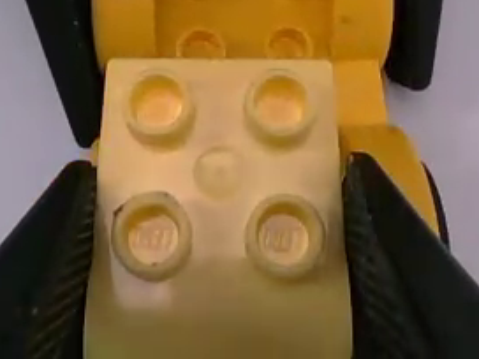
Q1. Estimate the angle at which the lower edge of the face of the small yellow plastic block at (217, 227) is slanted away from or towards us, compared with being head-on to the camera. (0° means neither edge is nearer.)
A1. 7° towards

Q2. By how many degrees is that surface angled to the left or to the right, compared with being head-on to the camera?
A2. 1° left

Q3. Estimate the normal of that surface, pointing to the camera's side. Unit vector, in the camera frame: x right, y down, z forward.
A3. [0.01, -0.19, -0.98]

